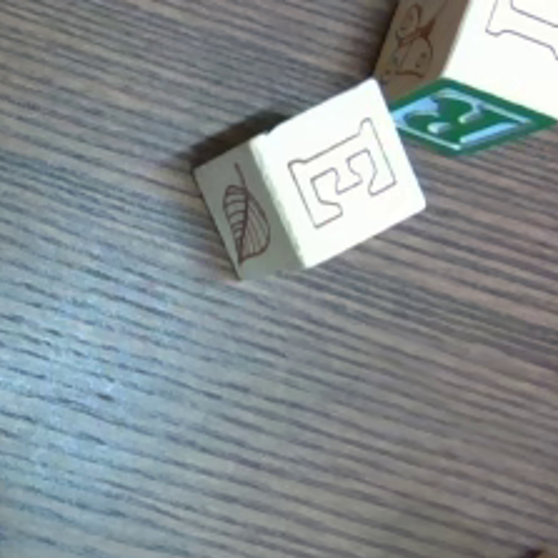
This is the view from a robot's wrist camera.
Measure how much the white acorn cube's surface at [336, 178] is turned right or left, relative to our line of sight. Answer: Right by 31°
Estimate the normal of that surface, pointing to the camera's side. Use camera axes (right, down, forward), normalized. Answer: x=0.47, y=-0.12, z=-0.87
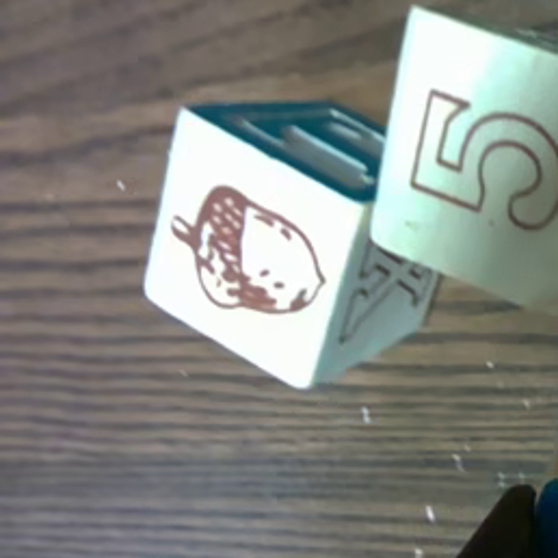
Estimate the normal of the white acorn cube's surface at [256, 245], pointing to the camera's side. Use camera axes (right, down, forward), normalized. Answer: x=-0.66, y=0.24, z=-0.71
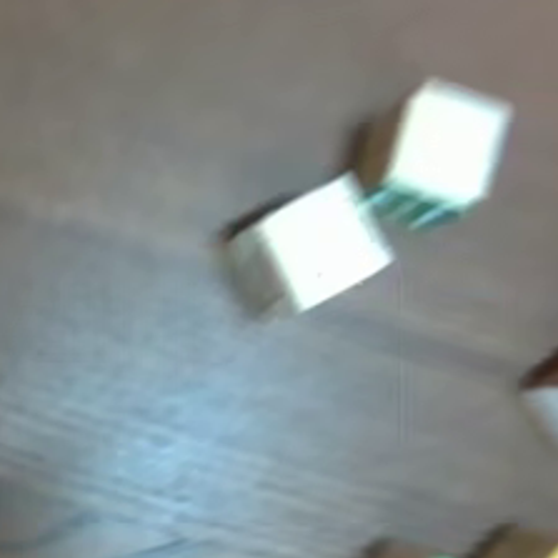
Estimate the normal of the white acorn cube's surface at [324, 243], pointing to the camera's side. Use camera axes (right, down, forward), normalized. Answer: x=0.36, y=-0.20, z=-0.91
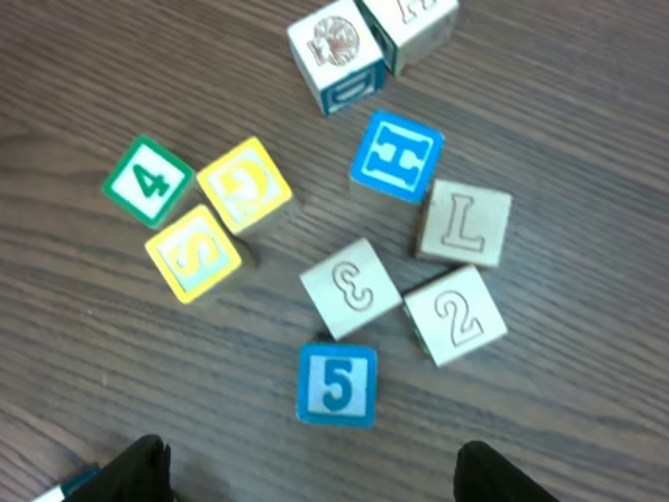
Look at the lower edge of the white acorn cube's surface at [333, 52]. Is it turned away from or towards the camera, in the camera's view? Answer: Towards the camera
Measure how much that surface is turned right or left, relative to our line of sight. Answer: Left by 5°
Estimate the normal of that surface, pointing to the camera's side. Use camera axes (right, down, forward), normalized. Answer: x=-0.07, y=-0.11, z=-0.99
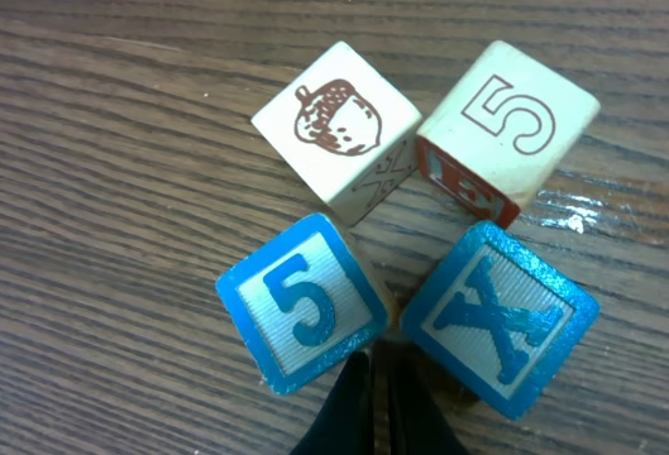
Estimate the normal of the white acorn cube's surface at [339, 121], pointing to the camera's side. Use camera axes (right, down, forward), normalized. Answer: x=-0.24, y=-0.19, z=-0.95
